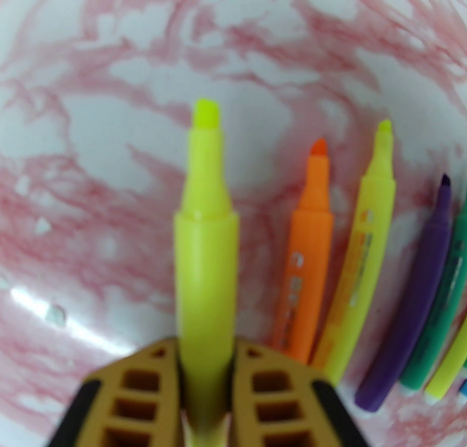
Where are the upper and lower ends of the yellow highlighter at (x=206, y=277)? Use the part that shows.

(x=207, y=99) and (x=206, y=446)

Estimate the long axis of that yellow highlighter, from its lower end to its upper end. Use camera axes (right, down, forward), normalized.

x=0.01, y=-0.99, z=-0.12

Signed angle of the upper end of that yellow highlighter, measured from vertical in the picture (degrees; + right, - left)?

0

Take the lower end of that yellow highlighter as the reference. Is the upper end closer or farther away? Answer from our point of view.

Closer

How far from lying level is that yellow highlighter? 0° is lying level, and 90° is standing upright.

4°

